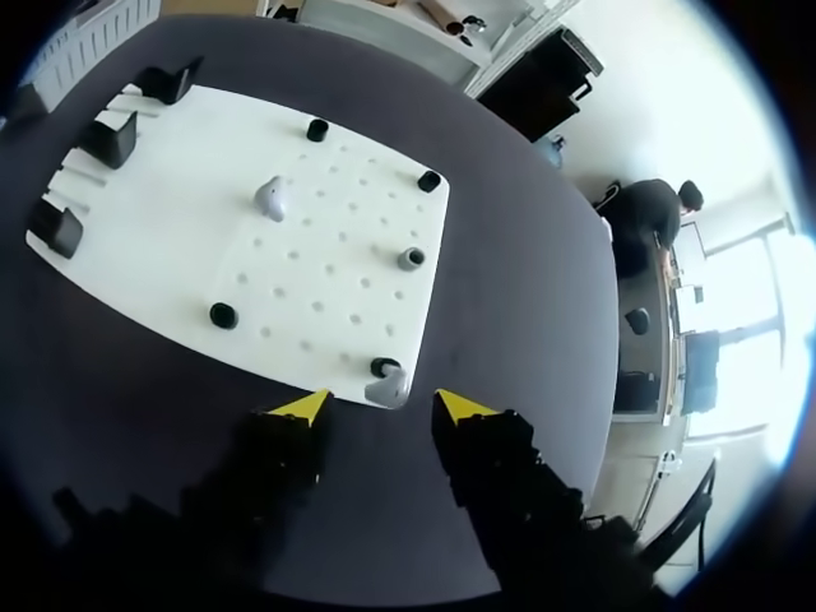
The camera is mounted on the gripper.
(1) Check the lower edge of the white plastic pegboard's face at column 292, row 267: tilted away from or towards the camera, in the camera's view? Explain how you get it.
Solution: Normal (right, down, forward): (0.48, -0.16, -0.86)
Result: towards
